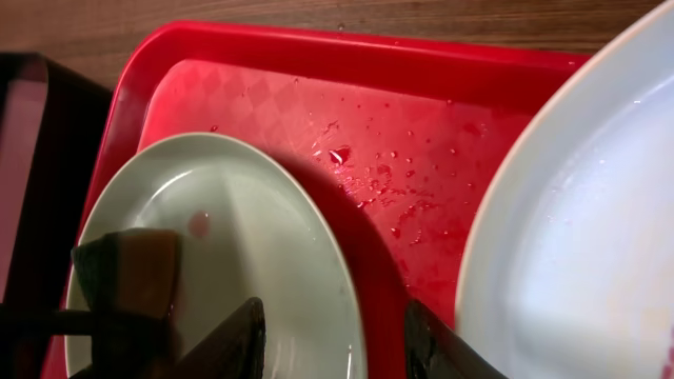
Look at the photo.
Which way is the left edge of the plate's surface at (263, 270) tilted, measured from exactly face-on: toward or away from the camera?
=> Away
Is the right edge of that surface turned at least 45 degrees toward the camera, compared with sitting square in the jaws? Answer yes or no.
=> No
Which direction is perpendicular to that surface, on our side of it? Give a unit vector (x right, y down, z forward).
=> (-0.46, -0.07, -0.89)
